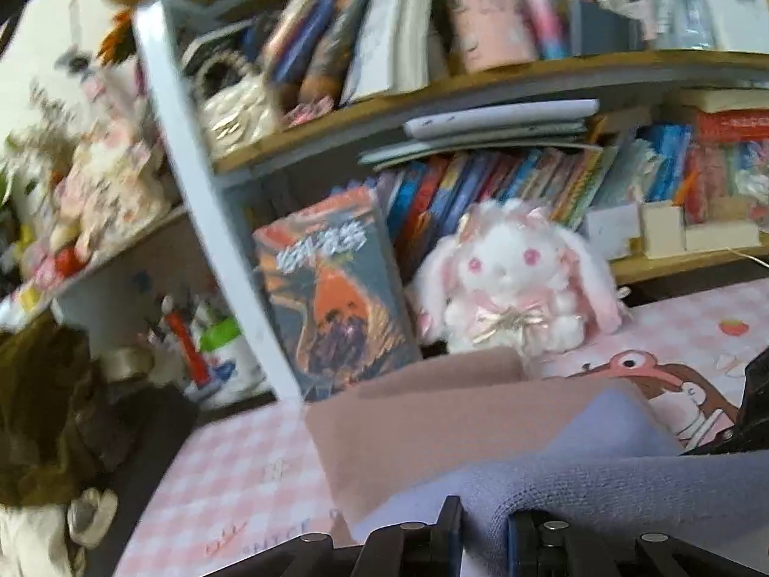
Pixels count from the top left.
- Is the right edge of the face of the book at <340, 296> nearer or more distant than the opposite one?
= nearer
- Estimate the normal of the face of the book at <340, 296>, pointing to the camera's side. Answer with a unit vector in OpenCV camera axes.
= x=-0.38, y=0.12, z=-0.92
